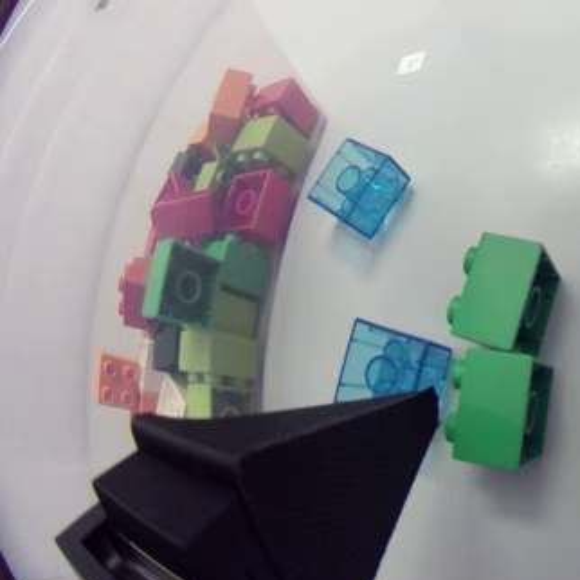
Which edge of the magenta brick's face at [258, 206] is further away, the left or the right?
Right.
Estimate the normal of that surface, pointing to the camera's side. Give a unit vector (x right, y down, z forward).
(0.74, 0.04, -0.68)
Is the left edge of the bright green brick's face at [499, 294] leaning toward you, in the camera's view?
Nope.
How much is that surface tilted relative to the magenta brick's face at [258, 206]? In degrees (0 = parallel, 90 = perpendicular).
86°.
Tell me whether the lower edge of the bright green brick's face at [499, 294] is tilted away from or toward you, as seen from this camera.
Toward.
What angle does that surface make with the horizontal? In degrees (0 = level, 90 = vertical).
1°.
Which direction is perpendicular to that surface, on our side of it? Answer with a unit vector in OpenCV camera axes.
(-0.70, -0.26, -0.67)
